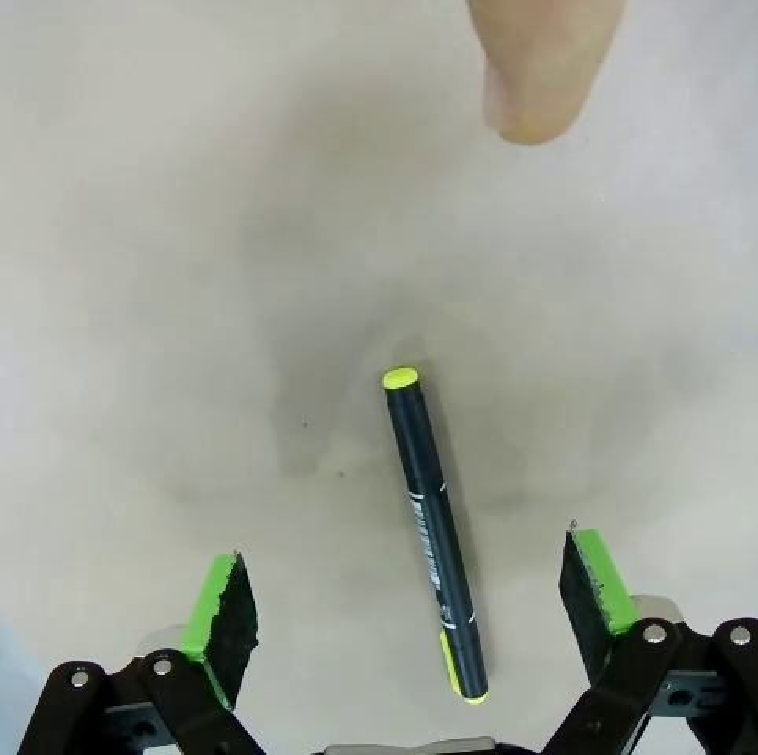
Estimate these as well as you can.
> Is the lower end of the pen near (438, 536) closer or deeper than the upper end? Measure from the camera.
deeper
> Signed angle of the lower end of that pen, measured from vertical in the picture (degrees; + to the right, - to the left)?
13
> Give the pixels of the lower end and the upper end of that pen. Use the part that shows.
(475, 703) and (398, 368)
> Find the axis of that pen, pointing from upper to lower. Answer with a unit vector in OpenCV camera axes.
x=0.24, y=0.91, z=0.34
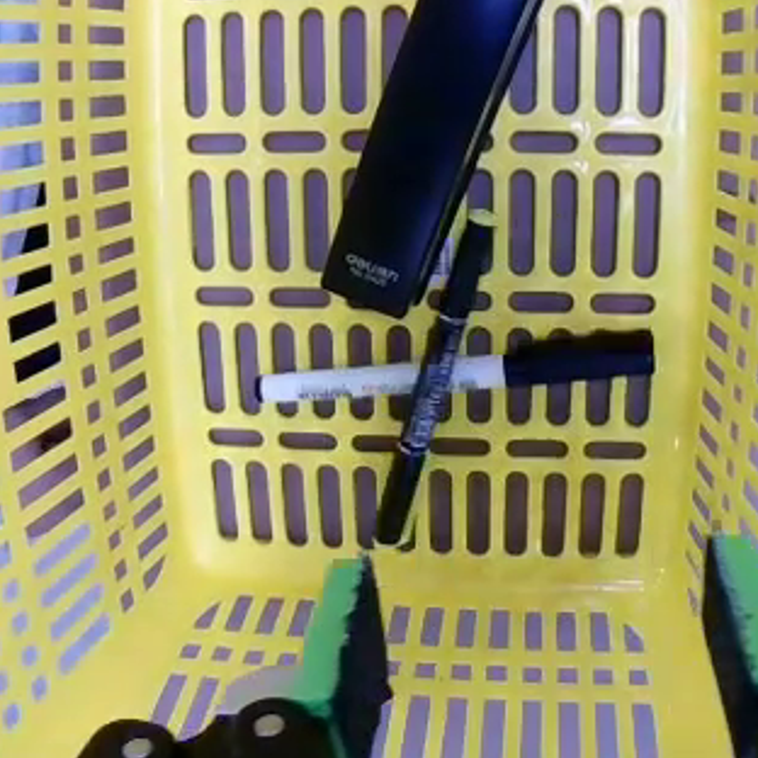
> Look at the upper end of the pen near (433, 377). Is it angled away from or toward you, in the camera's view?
toward me
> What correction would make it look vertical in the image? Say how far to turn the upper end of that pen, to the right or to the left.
turn it 17 degrees to the left
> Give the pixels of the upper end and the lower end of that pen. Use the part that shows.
(483, 211) and (384, 544)
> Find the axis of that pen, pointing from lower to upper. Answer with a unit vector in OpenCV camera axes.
x=0.25, y=-0.90, z=-0.35
